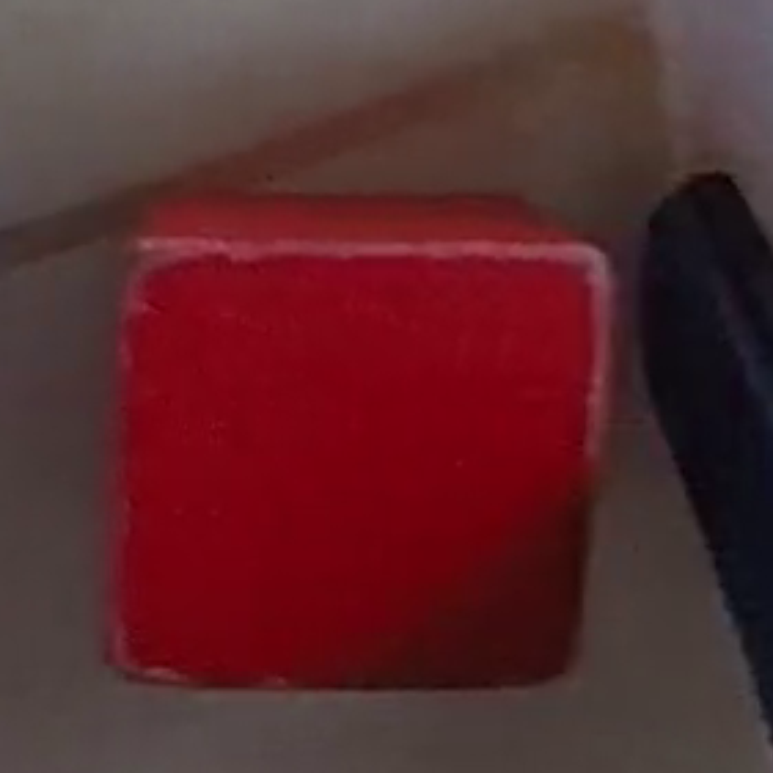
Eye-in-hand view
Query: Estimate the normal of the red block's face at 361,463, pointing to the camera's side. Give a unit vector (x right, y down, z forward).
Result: [0.05, 0.19, -0.98]
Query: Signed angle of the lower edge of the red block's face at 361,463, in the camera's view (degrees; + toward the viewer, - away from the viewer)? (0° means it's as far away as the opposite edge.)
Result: -14
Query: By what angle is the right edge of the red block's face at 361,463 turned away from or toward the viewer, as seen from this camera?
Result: 2° away from the viewer.
